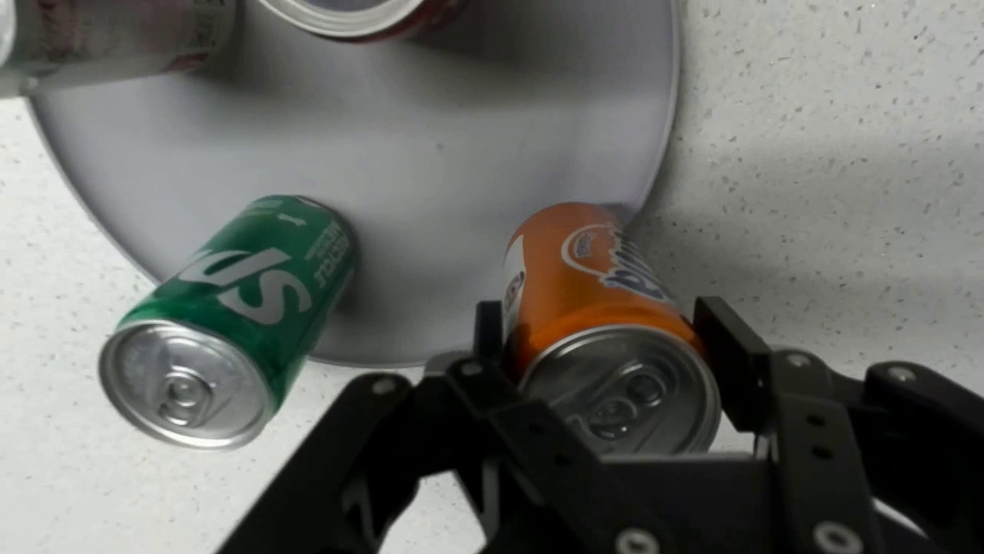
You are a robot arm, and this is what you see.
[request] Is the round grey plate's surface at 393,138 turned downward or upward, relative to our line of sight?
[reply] Down.
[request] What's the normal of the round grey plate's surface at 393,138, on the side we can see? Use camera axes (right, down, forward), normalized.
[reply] (-0.04, 0.43, -0.90)
